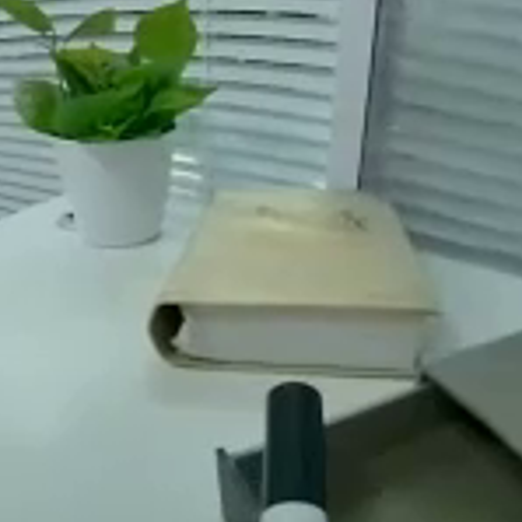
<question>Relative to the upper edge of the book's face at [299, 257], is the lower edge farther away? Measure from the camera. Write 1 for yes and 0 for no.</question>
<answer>0</answer>
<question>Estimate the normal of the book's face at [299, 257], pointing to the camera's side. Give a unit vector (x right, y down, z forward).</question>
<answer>x=-0.01, y=-0.91, z=-0.41</answer>
